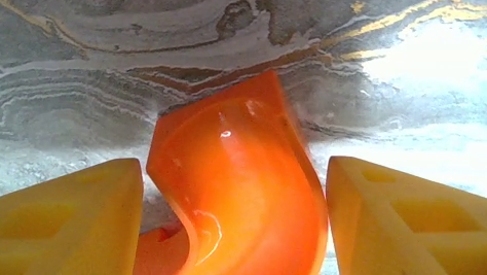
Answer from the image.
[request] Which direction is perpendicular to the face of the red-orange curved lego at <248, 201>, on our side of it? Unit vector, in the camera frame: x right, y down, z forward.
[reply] (-0.01, 0.39, -0.92)
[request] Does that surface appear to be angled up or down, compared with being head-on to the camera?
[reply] Down.
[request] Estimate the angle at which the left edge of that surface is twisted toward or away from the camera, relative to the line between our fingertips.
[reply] Away from the camera by 2 deg.
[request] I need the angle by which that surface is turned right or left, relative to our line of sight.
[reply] 0 deg.
